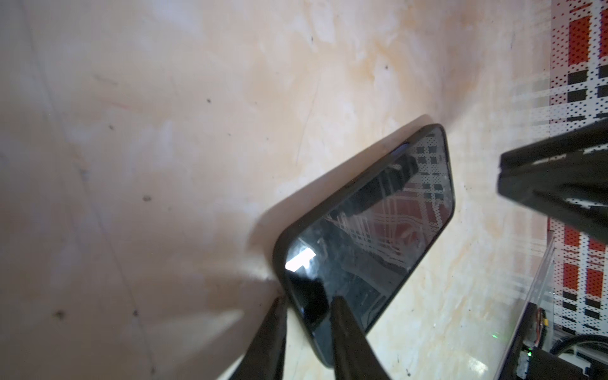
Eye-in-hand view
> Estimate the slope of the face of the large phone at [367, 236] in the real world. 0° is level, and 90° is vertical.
1°.
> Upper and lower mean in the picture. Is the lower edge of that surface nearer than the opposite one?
No.
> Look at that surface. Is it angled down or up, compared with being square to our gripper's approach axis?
Up.
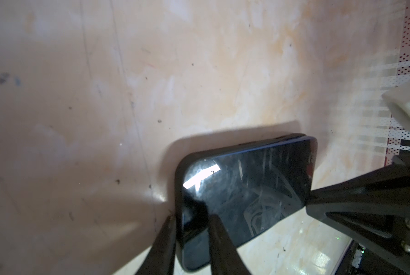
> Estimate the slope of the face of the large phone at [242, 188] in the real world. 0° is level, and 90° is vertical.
4°.
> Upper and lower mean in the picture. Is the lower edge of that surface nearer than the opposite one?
No.
